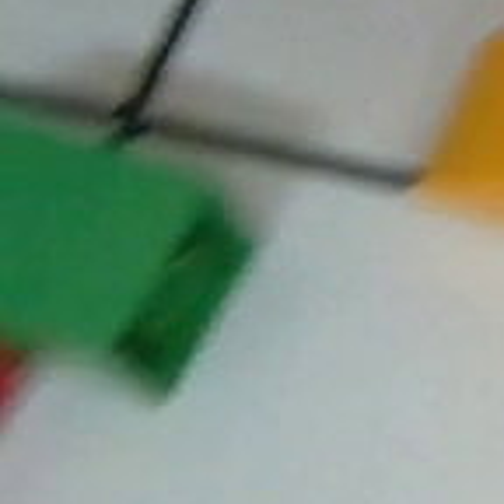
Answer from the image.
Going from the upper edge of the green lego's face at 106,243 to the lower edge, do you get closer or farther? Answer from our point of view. closer
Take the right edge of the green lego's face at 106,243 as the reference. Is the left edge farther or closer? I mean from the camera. farther
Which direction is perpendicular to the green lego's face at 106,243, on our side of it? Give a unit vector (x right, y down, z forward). [-0.24, -0.31, -0.92]
